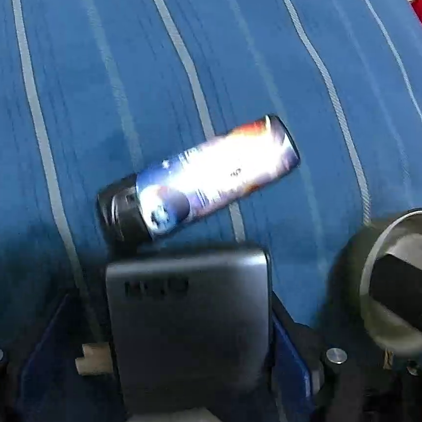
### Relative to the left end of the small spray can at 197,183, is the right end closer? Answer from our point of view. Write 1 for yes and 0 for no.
0

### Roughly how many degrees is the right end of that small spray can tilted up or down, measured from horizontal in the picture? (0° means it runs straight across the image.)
25° up

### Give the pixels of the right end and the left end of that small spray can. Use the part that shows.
292,138 and 101,228

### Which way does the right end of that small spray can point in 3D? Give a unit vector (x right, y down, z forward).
(0.88, -0.43, 0.20)

